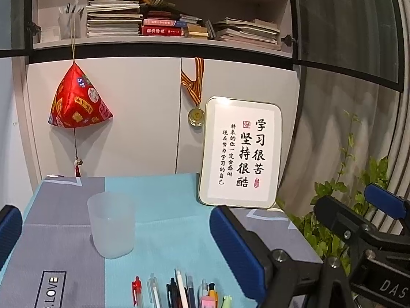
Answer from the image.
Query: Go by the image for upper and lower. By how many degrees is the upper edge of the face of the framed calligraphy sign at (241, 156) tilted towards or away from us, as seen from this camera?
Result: Away by 1°
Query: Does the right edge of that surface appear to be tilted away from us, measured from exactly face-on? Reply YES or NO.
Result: YES
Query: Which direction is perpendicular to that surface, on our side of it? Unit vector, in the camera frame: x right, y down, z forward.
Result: (0.09, -0.02, -1.00)
